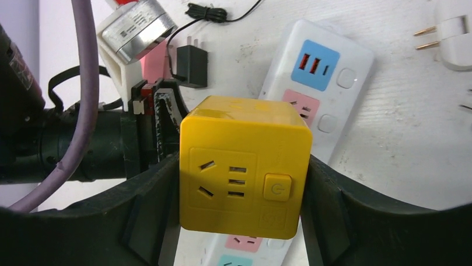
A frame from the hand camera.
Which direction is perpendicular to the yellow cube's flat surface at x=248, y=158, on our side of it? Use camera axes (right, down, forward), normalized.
(-0.11, 0.28, -0.95)

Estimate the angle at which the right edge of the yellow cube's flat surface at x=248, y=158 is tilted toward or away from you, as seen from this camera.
4 degrees toward

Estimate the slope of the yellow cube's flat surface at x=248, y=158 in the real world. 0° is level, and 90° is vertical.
31 degrees

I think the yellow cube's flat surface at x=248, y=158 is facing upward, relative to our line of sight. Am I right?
no

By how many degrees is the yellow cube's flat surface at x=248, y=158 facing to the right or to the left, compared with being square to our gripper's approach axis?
5 degrees left

